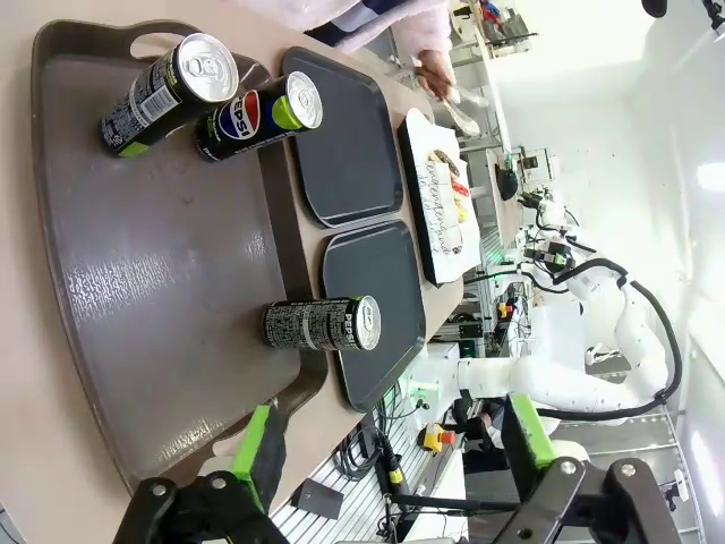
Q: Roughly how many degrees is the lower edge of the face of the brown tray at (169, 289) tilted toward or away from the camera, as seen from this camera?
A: 5° toward.
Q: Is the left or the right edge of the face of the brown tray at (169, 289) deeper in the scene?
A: Right.
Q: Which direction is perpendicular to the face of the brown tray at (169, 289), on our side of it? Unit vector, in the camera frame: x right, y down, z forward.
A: x=0.87, y=-0.09, z=-0.48
